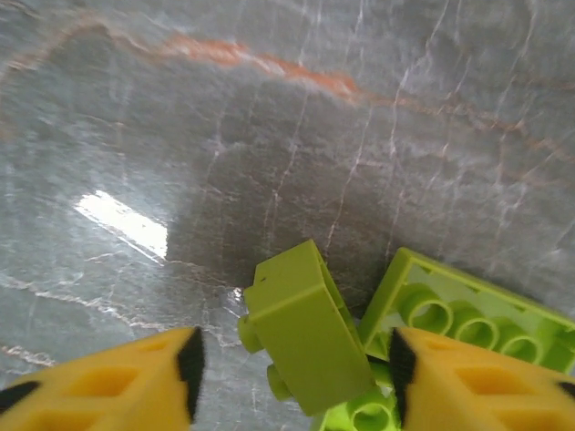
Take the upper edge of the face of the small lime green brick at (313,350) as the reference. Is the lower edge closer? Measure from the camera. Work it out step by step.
Normal (right, down, forward): [0.02, 0.24, -0.97]
Result: No.
